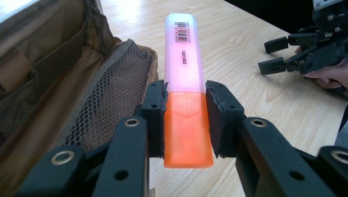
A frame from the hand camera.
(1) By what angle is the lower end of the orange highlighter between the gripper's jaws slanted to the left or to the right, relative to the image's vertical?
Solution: 6° to the right
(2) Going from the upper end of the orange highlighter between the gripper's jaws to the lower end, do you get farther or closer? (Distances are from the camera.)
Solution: Closer
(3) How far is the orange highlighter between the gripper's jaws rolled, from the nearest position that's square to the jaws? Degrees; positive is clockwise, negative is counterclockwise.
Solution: -5
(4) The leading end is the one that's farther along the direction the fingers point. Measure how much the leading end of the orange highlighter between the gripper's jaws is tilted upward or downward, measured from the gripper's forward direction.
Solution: 47° upward
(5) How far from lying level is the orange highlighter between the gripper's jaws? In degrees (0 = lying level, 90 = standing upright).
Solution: 14°
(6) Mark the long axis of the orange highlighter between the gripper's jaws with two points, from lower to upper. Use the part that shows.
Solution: 191,168 and 175,13
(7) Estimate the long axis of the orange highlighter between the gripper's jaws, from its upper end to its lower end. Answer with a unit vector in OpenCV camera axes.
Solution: [0.06, 0.90, -0.43]
